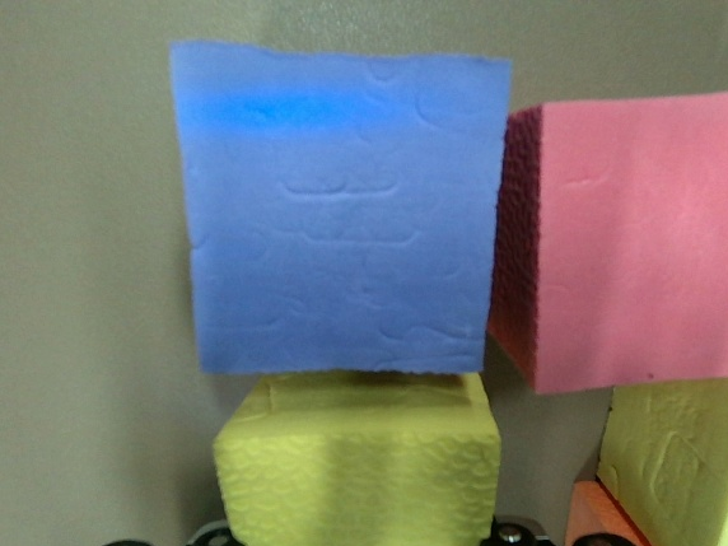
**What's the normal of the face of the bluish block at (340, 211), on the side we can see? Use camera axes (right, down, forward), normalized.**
(-0.02, 0.23, -0.97)

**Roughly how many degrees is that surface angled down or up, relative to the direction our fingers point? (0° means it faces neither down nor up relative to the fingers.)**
11° down.

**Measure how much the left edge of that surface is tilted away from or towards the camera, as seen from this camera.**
4° away.

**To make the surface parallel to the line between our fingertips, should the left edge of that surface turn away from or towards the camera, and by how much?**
Turn it 3° away from the camera.

